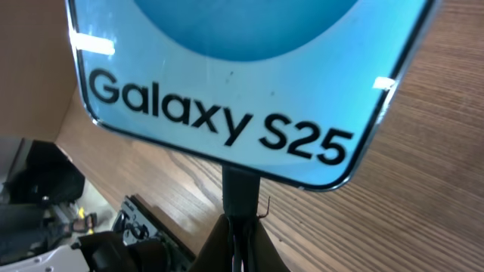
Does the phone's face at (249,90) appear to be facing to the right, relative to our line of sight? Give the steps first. Normal (right, down, forward): [-0.23, 0.38, -0.90]
Result: No.
